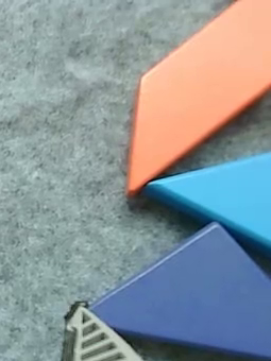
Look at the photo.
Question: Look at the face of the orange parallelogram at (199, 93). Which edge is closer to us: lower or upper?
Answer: lower

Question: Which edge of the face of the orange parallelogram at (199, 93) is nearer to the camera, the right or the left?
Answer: left

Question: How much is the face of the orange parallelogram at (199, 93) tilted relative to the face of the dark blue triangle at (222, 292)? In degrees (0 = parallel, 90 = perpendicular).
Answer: 7 degrees

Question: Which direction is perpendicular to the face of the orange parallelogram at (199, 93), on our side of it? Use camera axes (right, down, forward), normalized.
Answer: (0.08, -0.30, -0.95)

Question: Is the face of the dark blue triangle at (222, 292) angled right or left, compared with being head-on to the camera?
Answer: right

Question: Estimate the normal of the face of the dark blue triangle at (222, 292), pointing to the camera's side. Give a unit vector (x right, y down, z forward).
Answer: (0.21, -0.30, -0.93)

